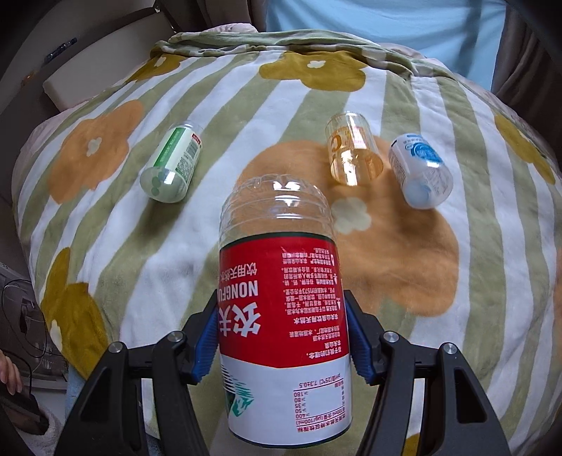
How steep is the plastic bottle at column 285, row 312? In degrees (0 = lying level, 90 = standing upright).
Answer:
3°.
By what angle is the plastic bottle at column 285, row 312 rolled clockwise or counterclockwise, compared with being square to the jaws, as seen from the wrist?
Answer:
Counterclockwise by 3°.
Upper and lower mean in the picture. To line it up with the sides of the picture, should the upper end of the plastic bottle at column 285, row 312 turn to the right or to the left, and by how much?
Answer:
Turn it to the right by 3°.
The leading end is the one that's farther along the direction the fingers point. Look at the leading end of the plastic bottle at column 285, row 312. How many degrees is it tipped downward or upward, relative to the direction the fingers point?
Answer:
Upward by 52°.
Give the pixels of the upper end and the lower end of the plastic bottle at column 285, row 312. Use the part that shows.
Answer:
column 278, row 174 and column 291, row 447
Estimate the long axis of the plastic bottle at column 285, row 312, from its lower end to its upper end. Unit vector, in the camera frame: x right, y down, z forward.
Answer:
x=-0.04, y=-0.91, z=0.42
